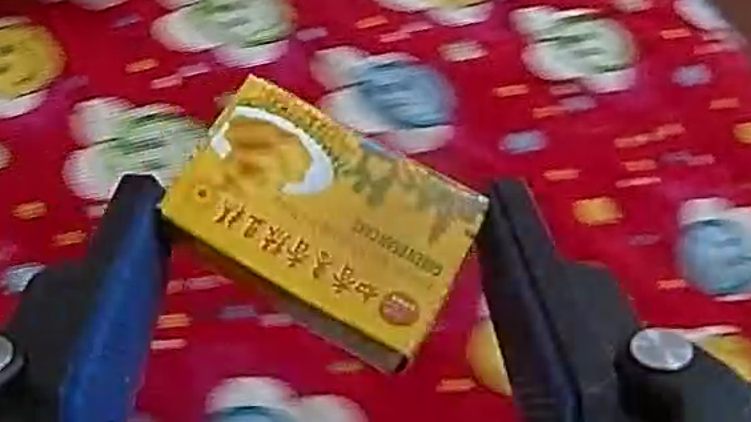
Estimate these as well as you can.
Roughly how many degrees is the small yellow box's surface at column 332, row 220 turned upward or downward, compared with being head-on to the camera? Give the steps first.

Normal (right, down, forward): (0.21, -0.36, -0.91)
Result: 21 deg upward

